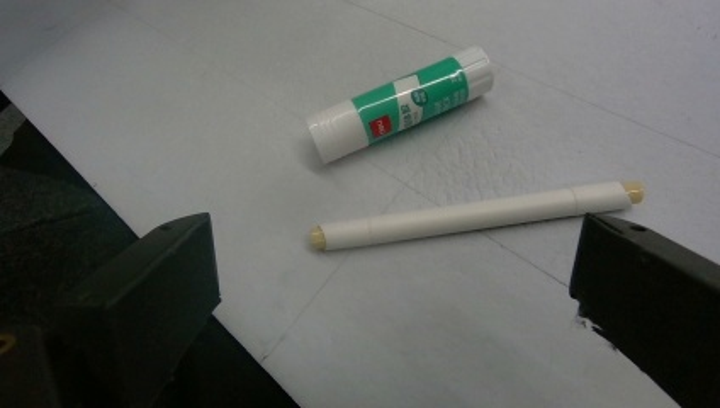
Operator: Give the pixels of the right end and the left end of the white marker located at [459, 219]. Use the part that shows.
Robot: [643, 191] and [309, 241]
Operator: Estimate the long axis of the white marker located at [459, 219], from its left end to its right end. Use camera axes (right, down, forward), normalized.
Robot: x=0.98, y=-0.16, z=-0.11
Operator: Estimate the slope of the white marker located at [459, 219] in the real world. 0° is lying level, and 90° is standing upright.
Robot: 0 degrees
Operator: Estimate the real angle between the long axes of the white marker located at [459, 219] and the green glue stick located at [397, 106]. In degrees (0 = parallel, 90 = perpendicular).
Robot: 16 degrees
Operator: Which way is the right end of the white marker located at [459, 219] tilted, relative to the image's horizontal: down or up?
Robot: Up
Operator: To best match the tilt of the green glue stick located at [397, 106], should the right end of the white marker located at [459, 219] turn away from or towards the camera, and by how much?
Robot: Turn it away from the camera by 6 degrees
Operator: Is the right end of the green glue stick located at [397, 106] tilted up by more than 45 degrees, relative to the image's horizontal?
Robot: Nope
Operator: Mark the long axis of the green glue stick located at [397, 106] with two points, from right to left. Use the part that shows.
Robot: [491, 65] and [312, 143]
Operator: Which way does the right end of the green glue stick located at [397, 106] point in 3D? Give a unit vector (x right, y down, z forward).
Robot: x=0.92, y=-0.40, z=0.01
